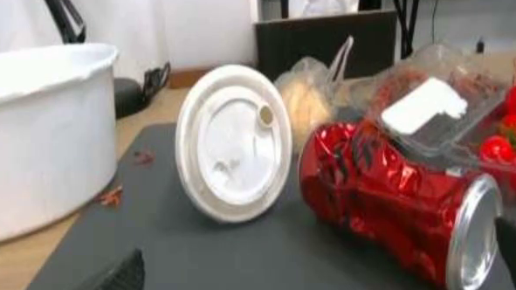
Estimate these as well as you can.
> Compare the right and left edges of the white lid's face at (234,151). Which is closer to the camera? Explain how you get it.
Normal (right, down, forward): (0.22, -0.02, -0.98)
Result: Left.
